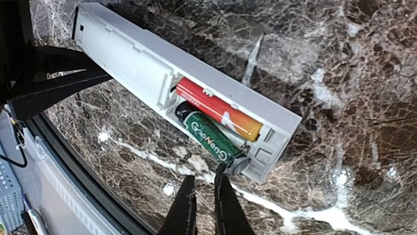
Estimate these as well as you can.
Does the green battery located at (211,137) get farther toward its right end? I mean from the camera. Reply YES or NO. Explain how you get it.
Ends: right (243,169); left (179,105)
Axis, left to right (right, down, forward): [0.62, 0.59, -0.52]
Result: NO
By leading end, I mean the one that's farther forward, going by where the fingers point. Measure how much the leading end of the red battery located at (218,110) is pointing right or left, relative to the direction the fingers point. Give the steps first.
Ends: left (178,83); right (259,135)
Axis, right to left (right, down, forward): [-0.77, -0.52, 0.36]
Fingers: [-0.01, -0.64, 0.77]
Result: 51 deg left.
